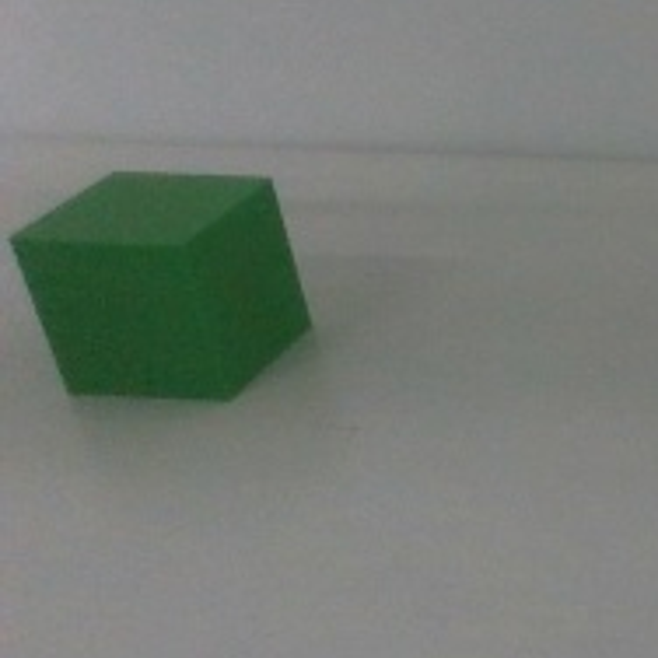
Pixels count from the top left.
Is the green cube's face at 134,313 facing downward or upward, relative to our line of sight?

down

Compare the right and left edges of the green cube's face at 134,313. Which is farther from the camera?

left

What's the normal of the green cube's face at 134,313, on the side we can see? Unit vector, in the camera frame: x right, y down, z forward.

(-0.41, 0.47, -0.78)

